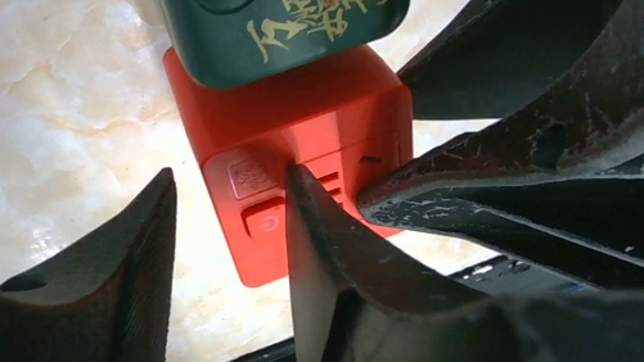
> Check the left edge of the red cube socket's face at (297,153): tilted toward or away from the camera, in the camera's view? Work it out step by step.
Normal (right, down, forward): [0.36, 0.59, -0.72]
Result: toward
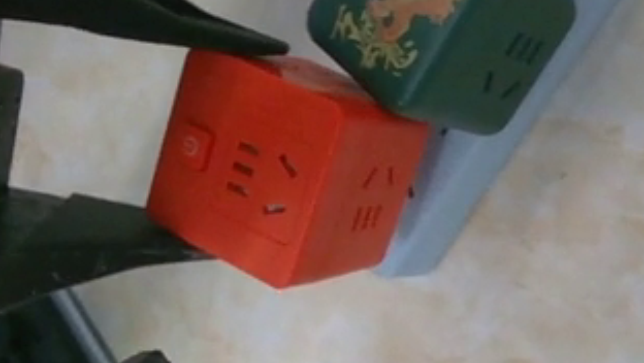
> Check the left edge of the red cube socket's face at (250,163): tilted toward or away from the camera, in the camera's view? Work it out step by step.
Normal (right, down, forward): [-0.51, 0.06, -0.86]
Result: away
